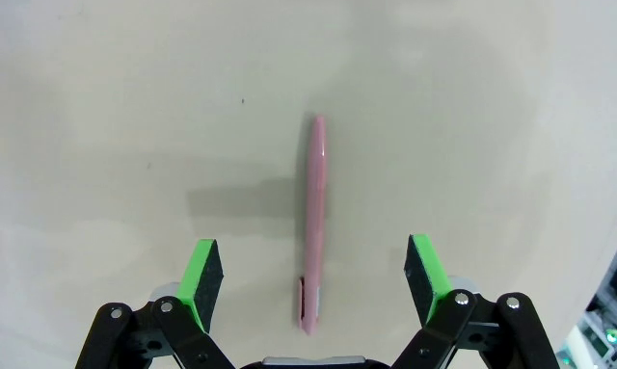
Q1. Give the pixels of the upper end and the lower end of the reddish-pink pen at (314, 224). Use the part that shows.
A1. (319, 116) and (308, 333)

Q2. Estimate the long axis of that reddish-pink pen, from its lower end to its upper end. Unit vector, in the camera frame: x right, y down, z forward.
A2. x=0.04, y=-0.91, z=-0.41

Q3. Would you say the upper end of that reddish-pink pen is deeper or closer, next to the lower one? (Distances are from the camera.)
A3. closer

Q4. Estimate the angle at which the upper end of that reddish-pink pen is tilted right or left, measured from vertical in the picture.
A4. 3° right

